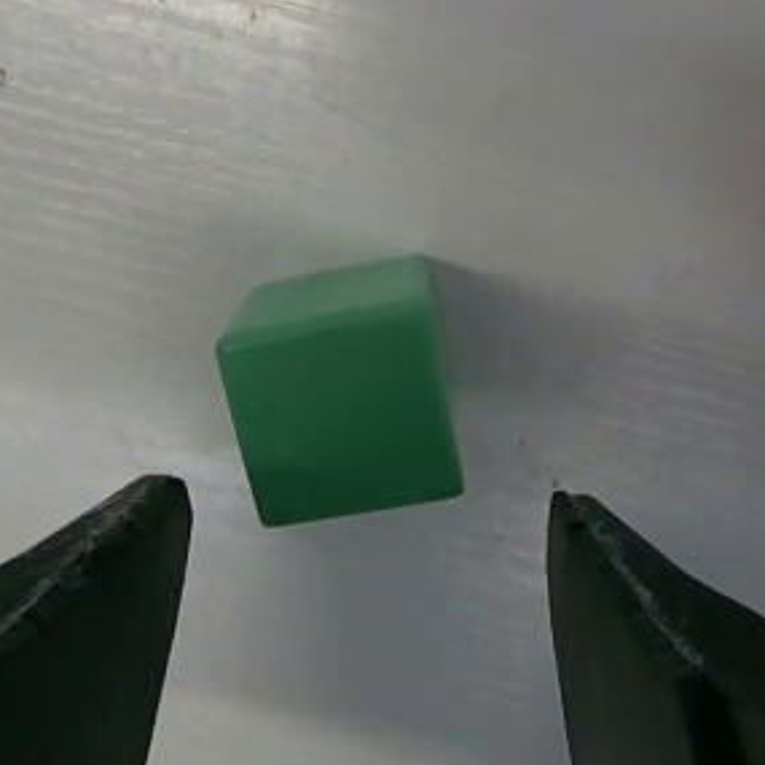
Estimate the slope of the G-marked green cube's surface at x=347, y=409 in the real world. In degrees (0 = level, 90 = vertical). 5 degrees.
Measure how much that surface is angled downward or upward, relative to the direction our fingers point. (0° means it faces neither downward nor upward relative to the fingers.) 35 degrees upward.
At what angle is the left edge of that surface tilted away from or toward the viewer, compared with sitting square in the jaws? 4 degrees away from the viewer.
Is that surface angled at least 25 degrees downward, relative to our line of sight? Nope.
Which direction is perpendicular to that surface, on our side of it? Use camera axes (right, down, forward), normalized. (-0.09, 0.26, -0.96)
